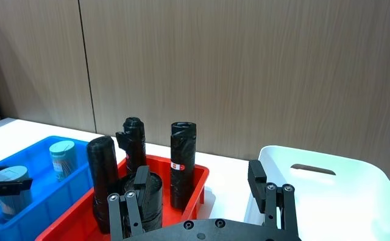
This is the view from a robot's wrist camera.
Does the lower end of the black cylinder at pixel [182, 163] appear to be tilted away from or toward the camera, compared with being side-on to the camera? away
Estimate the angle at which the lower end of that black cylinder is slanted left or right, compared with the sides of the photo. left by 2 degrees
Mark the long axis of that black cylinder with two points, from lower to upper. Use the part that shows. [181, 208] and [184, 122]
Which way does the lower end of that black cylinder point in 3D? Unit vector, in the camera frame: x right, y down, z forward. (-0.04, 0.96, 0.28)
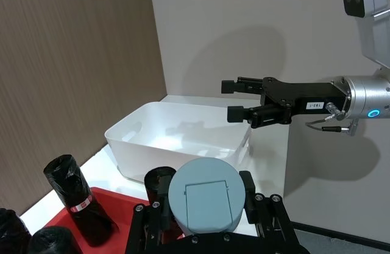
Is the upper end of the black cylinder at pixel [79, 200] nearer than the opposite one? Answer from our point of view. yes
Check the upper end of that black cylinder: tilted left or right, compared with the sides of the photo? left
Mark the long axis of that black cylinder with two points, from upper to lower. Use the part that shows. [53, 159] and [105, 242]
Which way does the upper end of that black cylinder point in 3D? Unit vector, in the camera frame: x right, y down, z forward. (-0.26, -0.84, -0.47)
